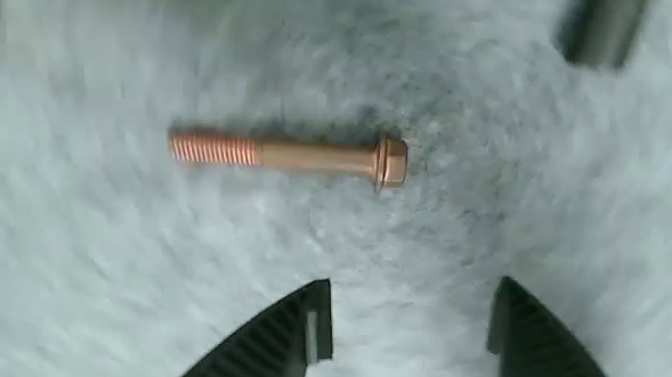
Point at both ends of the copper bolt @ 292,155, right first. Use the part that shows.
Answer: 406,166 and 169,142
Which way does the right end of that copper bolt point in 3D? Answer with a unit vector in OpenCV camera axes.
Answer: (0.99, 0.10, -0.08)
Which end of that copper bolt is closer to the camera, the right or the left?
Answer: right
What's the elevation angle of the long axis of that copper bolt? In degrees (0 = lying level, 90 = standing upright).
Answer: 7°
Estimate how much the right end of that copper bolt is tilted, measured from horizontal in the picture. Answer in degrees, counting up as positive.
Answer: -6
